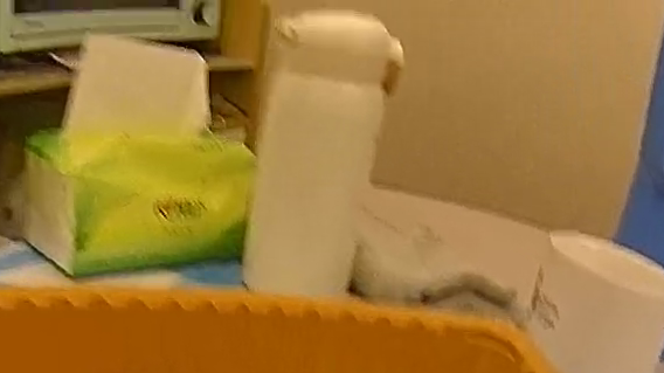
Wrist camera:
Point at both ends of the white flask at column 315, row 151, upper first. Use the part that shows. column 344, row 10 and column 286, row 296
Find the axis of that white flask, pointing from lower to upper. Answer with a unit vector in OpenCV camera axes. (0.20, -0.96, -0.22)
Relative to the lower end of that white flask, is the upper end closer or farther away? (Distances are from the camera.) closer
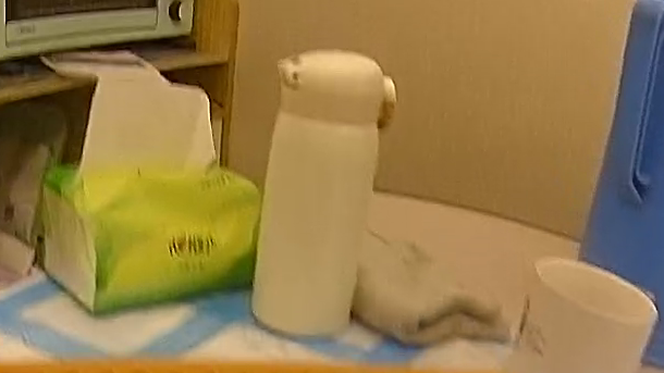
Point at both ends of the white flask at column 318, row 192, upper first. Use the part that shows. column 336, row 50 and column 297, row 336
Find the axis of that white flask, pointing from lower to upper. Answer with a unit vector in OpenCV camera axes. (0.15, -0.95, -0.28)
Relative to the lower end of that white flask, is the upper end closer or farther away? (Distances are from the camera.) closer
